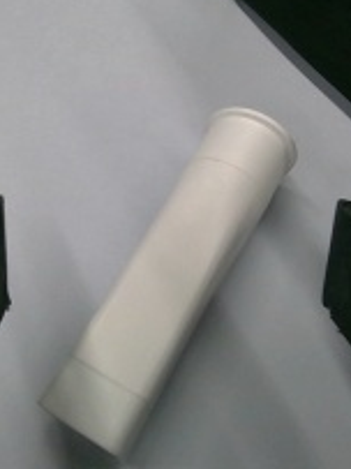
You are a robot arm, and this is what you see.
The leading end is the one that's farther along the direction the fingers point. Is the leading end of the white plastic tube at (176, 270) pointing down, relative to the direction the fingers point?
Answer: no
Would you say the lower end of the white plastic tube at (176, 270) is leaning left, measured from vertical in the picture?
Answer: yes
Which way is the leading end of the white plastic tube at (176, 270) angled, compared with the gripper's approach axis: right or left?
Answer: right
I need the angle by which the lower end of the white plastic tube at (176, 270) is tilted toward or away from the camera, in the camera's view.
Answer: 26 degrees toward the camera
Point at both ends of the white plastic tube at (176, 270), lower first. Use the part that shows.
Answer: (82, 432) and (266, 116)
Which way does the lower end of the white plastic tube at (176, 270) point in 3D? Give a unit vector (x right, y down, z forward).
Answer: [-0.47, 0.77, -0.44]
